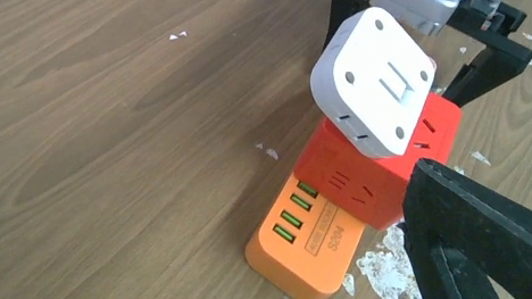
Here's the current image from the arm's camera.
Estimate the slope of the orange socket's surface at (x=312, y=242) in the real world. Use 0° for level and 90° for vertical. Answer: 3 deg.
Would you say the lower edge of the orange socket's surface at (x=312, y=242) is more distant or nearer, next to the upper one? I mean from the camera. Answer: Nearer.
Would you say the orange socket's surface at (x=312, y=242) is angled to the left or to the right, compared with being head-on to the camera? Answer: To the right.
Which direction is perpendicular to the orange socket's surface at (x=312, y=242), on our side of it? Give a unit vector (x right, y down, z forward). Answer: [0.21, -0.42, -0.88]
